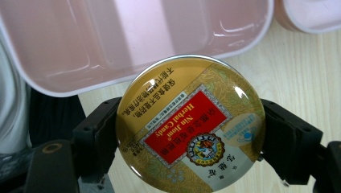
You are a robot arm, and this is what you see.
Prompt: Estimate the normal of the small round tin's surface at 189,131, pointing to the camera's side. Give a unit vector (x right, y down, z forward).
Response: [-0.04, 0.23, -0.97]

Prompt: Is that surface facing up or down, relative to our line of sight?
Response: down

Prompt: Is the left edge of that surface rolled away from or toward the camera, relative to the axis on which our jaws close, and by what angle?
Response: 3° away from the camera

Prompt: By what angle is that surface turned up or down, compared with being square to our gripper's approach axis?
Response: 4° up

